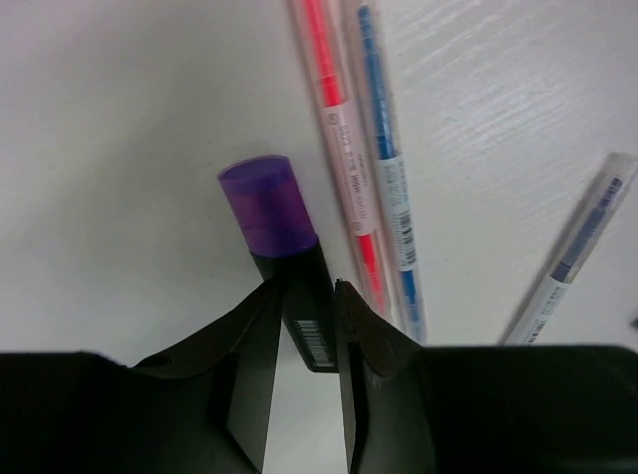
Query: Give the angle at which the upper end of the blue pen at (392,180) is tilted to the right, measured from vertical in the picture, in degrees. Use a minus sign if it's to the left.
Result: -9
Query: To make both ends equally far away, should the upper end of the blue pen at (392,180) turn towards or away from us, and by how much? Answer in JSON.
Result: {"turn": "away", "degrees": 30}
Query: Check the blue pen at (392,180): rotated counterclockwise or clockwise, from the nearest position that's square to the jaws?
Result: CCW
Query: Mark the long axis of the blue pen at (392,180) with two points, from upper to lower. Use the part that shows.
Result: (362,1) and (418,343)
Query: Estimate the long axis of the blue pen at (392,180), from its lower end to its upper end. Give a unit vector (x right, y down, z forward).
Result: x=-0.24, y=-0.82, z=-0.51
